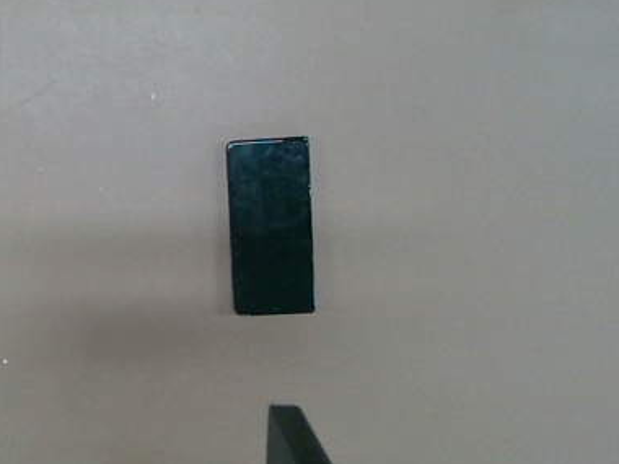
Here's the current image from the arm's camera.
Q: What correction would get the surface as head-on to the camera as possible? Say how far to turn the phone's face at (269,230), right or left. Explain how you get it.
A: Normal (right, down, forward): x=0.22, y=0.16, z=-0.96
Result: Turn it 10° left
